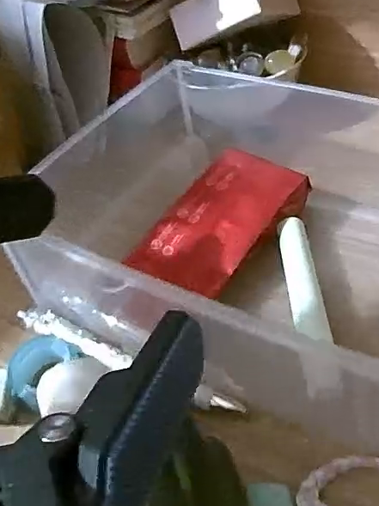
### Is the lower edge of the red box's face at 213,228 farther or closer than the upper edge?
closer

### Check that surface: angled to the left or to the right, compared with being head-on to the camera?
to the left

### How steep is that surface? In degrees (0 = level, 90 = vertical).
10 degrees

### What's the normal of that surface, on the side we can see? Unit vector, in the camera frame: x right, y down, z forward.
[-0.22, -0.57, -0.79]

